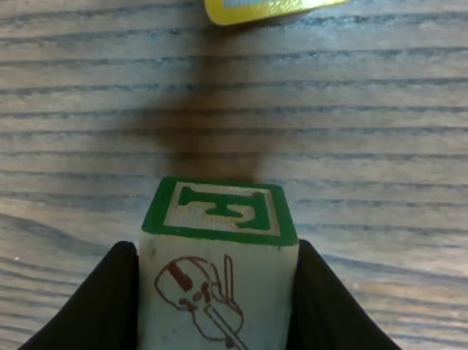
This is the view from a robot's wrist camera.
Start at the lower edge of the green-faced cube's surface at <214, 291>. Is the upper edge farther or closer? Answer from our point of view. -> Closer.
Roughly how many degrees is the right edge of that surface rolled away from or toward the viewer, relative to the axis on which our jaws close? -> Toward by 3°.
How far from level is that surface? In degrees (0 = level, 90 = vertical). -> 5°.
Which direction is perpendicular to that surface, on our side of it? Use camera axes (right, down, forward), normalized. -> (0.02, 0.26, -0.96)
